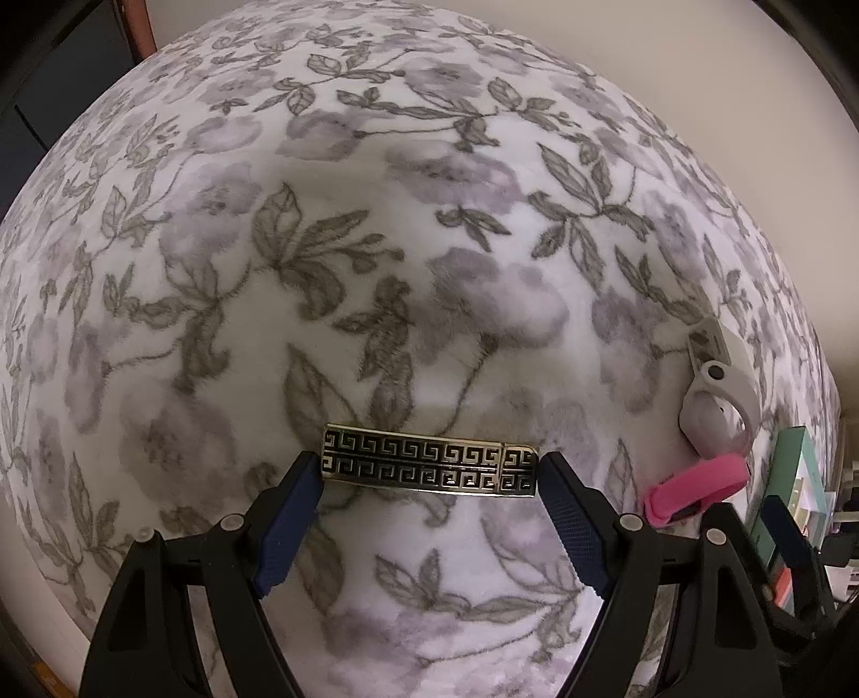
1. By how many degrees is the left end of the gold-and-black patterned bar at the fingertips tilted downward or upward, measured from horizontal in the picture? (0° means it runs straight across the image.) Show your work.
Ends: left (321, 451); right (537, 472)
Result: 6 degrees up
